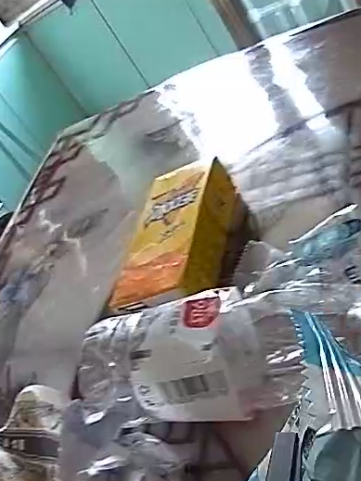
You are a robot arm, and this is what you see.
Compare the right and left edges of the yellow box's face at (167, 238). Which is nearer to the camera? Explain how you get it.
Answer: Normal (right, down, forward): [-0.54, -0.66, -0.51]
Result: right
